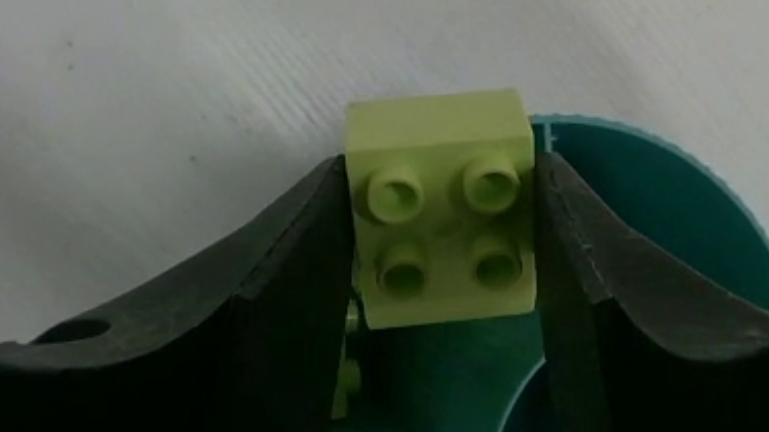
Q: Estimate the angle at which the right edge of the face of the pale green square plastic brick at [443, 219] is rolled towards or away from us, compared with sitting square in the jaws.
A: 6 degrees away from us
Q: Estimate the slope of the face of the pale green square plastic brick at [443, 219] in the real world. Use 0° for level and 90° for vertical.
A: 30 degrees
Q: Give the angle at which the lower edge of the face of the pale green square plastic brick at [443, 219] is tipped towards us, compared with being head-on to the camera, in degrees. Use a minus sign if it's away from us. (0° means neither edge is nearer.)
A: -30
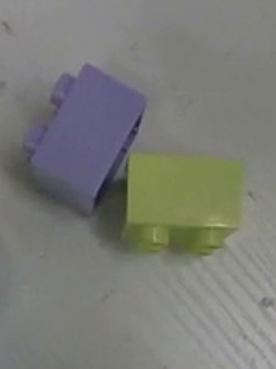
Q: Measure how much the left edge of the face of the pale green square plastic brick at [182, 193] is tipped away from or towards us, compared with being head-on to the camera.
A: 8 degrees towards us
